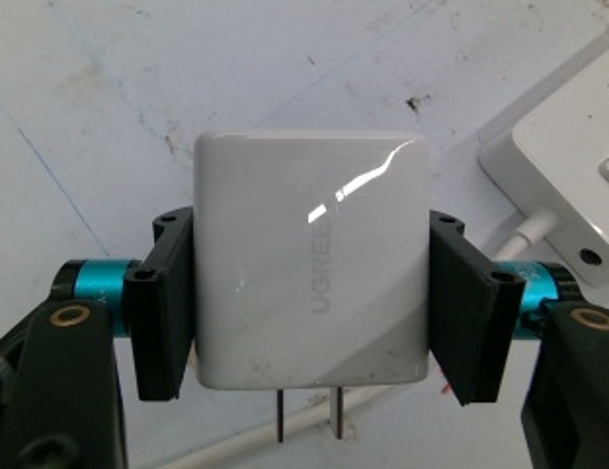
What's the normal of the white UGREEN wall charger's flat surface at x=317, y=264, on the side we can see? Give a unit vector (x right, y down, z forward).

(0.17, 0.01, -0.98)

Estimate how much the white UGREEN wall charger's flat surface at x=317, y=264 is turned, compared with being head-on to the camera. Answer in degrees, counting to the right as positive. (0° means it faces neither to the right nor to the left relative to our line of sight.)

12

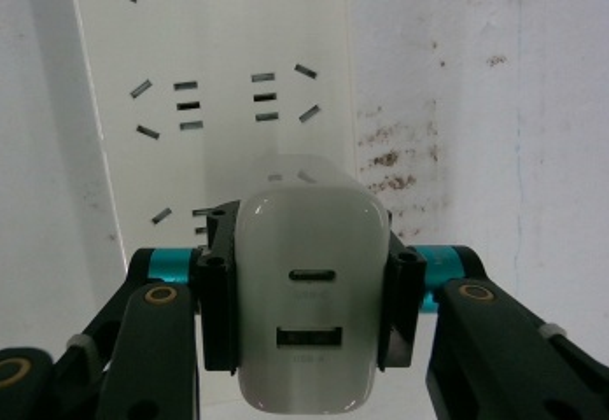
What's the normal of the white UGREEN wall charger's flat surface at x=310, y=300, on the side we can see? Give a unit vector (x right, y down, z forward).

(0.15, 0.24, -0.96)

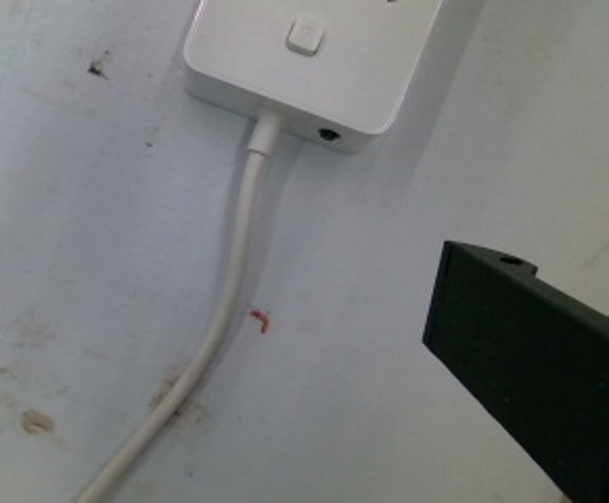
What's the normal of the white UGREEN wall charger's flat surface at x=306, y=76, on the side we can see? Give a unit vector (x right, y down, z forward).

(0.22, -0.02, -0.98)

